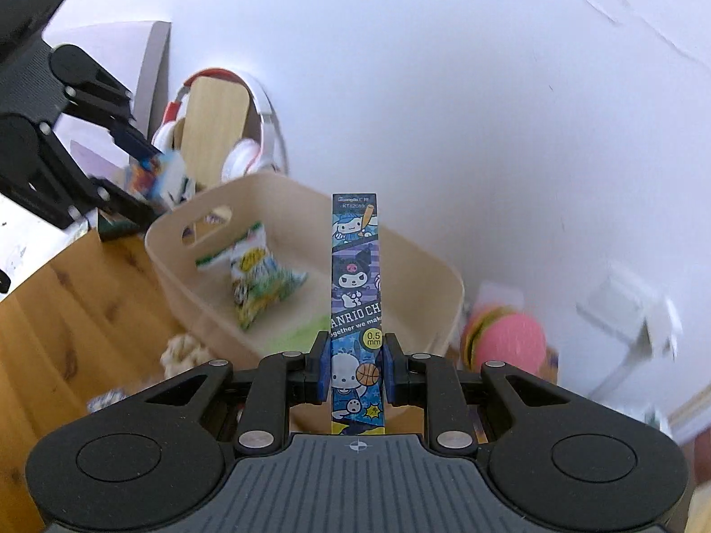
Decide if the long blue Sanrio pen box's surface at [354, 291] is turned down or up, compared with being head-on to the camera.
up
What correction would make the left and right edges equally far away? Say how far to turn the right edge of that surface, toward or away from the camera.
turn it away from the camera by 1°
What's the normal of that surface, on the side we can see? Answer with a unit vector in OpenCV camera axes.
[-0.02, -0.34, -0.94]
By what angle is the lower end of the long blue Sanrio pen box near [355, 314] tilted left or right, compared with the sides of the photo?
right by 1°
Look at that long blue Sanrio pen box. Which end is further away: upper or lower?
upper
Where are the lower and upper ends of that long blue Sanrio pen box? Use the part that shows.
[357, 435] and [353, 193]
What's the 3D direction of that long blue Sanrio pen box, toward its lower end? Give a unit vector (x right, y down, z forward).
[0.02, 0.94, -0.33]
